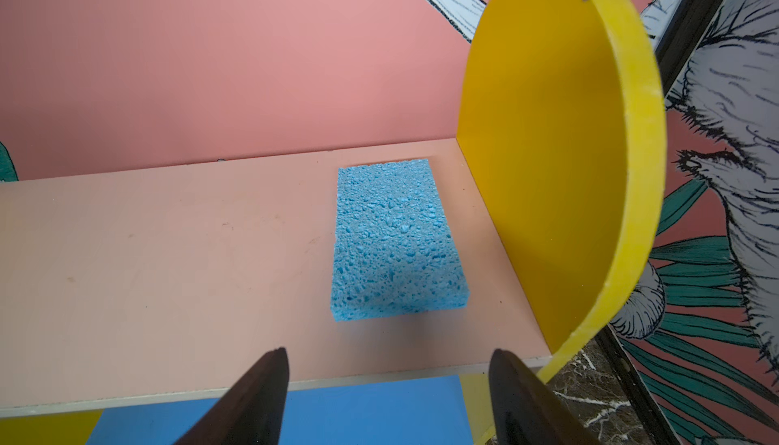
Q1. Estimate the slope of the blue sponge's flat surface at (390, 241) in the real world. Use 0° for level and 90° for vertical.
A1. 0 degrees.

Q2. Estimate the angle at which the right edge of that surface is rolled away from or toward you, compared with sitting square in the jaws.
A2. Toward me by 4 degrees.

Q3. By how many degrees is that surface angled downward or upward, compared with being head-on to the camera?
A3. Upward by 39 degrees.

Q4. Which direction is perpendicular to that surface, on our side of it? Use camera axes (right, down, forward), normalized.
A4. x=-0.06, y=-0.68, z=-0.73

